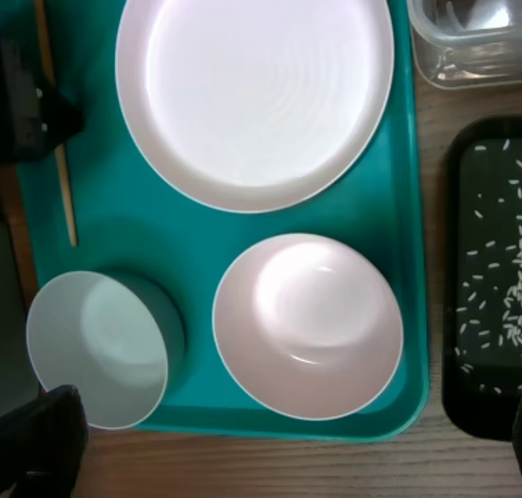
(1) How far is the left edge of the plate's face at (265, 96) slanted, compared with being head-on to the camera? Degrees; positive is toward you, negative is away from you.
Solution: -19
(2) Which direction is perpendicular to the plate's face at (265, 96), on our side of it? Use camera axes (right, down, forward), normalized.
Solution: (-0.33, 0.17, -0.93)
